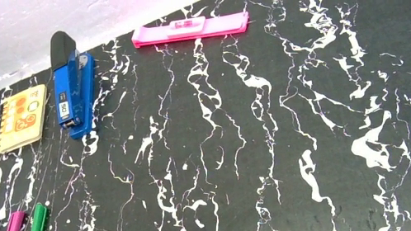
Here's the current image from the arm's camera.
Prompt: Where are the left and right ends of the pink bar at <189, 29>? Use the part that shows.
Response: <131, 38> and <248, 21>

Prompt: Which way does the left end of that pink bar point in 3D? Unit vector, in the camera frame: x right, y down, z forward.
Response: [-0.94, 0.02, 0.33]

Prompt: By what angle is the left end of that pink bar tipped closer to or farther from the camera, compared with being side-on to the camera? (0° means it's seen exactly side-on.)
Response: 22° farther from the camera

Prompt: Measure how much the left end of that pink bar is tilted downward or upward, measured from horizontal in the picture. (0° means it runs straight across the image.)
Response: 8° downward

